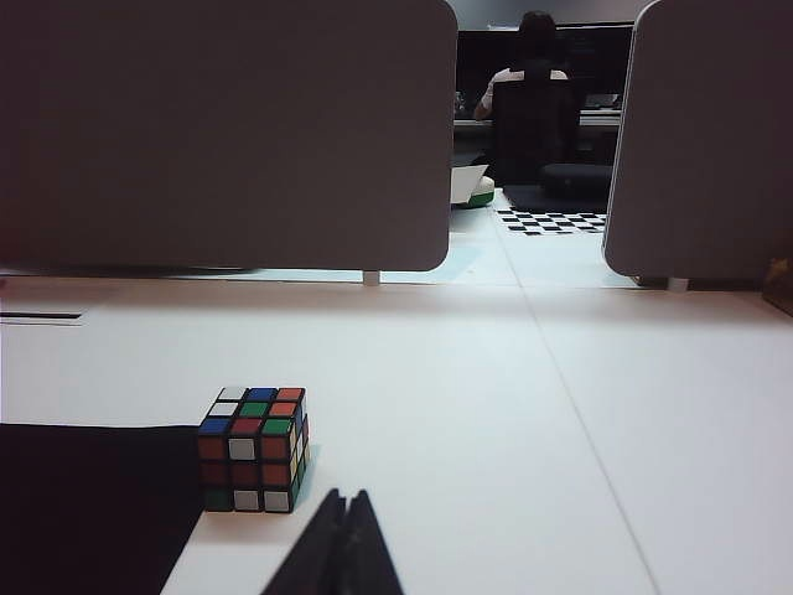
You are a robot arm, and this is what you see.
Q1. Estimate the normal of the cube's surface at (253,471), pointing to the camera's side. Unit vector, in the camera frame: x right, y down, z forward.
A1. [-0.03, 0.35, -0.94]

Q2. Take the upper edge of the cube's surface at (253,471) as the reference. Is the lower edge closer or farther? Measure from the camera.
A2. Farther.

